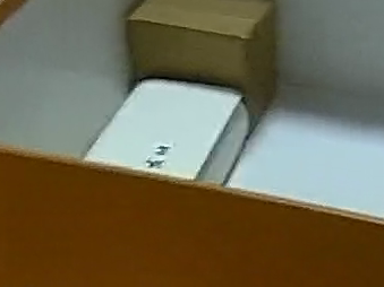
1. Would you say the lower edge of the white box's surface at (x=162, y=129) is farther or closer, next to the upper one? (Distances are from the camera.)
closer
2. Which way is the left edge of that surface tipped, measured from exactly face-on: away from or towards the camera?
away
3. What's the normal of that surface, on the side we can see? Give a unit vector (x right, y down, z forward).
(-0.13, -0.77, -0.63)
